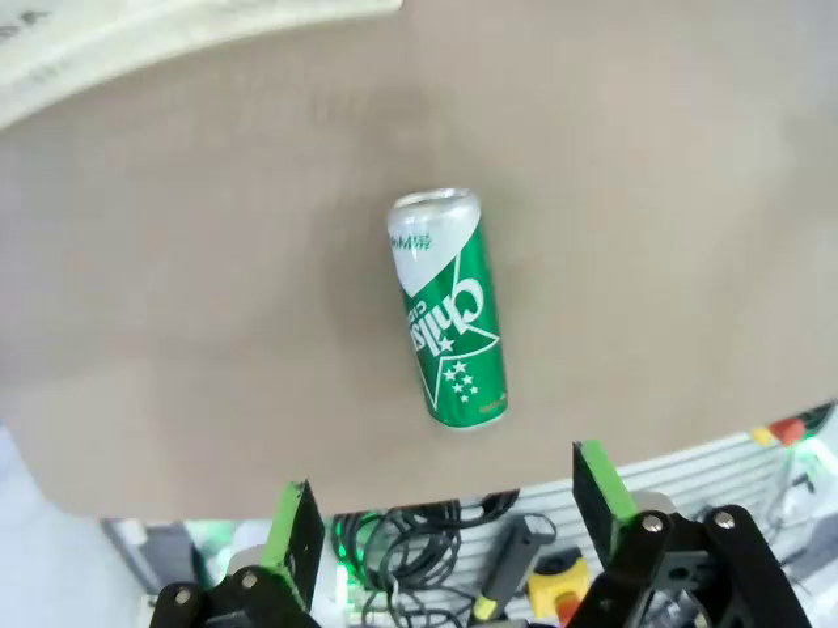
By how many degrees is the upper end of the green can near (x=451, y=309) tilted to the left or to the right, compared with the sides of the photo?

to the left by 11 deg

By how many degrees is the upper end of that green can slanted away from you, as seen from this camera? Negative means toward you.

-21

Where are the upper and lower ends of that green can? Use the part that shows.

(x=428, y=191) and (x=474, y=427)

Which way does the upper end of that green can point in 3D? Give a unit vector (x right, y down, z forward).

x=-0.20, y=-0.92, z=-0.34

